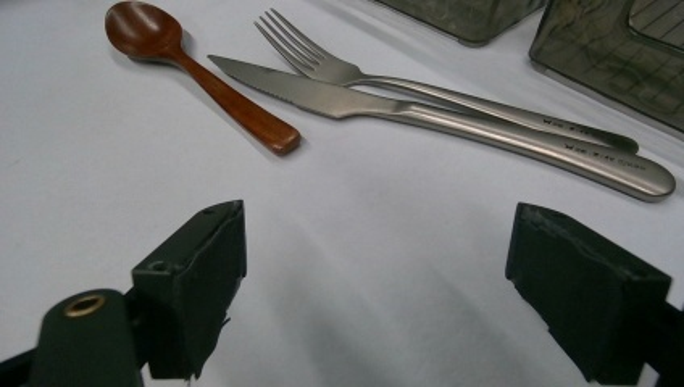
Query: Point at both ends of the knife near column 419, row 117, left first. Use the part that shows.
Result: column 207, row 69 and column 680, row 177
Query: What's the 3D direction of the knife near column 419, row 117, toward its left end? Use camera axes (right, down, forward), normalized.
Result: x=-0.90, y=-0.29, z=0.31
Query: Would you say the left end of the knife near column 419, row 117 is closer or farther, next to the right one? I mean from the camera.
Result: Farther
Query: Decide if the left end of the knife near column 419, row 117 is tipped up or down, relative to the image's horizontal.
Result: Up
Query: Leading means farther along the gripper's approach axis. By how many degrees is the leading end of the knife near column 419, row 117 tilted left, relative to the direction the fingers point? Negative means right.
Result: 67
